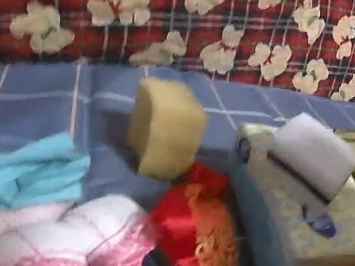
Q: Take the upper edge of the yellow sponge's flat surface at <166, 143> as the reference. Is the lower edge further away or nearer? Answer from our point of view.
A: further away
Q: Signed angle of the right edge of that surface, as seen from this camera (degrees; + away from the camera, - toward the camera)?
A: 8
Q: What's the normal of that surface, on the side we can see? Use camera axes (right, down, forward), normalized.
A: x=0.14, y=0.50, z=-0.85
